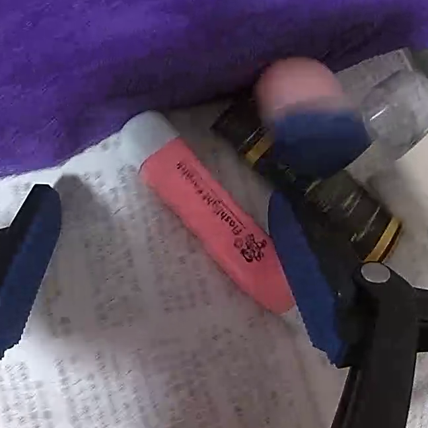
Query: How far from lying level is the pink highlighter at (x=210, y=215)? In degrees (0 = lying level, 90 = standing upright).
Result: 5°.
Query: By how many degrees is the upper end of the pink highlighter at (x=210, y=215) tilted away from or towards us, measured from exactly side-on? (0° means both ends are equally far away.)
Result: 7° towards.
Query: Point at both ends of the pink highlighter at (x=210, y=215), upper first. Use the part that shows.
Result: (x=131, y=119) and (x=290, y=308)
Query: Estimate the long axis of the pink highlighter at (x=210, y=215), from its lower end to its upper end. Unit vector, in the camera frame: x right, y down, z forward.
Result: x=-0.63, y=-0.77, z=-0.11
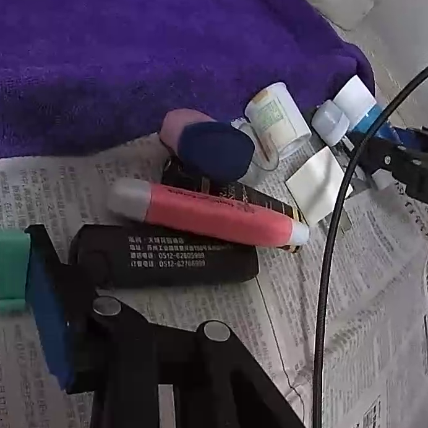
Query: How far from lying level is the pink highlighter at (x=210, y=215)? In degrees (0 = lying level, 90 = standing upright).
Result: 9°.
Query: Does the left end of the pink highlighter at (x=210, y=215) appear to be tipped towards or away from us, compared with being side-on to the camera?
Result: Towards.
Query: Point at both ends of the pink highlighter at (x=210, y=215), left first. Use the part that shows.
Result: (x=109, y=192) and (x=309, y=236)
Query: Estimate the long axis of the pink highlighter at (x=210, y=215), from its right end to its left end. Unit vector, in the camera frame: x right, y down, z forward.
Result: x=-0.91, y=-0.21, z=-0.36
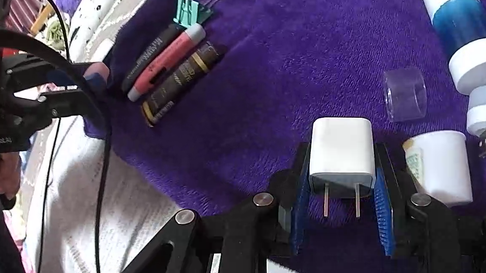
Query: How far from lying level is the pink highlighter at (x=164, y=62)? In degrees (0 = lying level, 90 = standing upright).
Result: 1°.
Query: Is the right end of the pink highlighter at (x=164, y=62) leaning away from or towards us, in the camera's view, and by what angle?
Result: 6° towards.
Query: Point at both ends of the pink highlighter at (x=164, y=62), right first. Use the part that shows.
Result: (x=203, y=27) and (x=129, y=99)
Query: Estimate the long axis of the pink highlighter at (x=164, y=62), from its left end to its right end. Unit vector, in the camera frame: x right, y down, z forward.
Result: x=0.71, y=-0.70, z=-0.07
